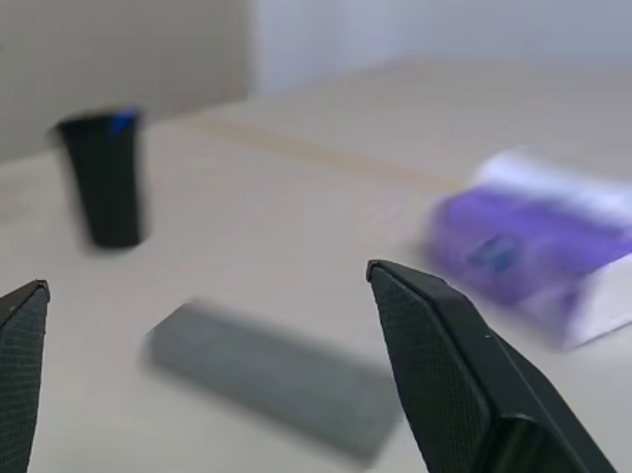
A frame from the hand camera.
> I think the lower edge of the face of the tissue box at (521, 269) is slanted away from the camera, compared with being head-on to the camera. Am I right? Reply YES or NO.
YES
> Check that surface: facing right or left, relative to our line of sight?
left
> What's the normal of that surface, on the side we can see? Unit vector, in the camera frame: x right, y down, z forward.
(-0.81, 0.26, -0.53)
